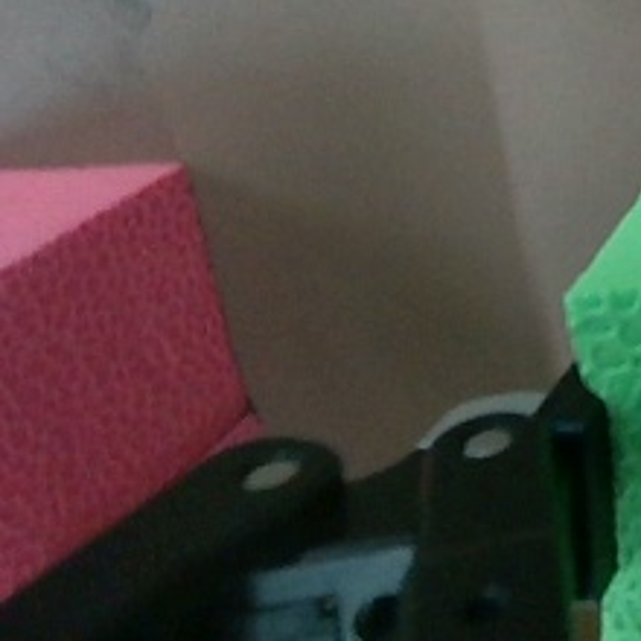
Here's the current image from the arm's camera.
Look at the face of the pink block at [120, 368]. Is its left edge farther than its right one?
no
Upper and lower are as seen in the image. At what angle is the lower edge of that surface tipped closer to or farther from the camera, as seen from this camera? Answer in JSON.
{"direction": "farther", "degrees": 7}
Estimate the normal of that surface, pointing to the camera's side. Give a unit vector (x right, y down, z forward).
[0.81, 0.06, -0.59]
